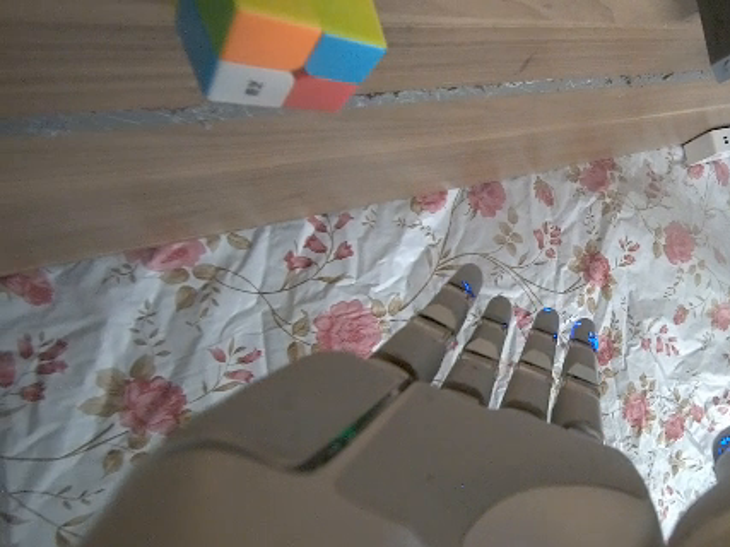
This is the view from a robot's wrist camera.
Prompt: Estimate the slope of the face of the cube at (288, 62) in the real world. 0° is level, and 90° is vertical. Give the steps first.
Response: Normal (right, down, forward): (0.30, 0.94, -0.16)
Up: (0.30, 0.95, -0.12)
Result: 2 degrees.

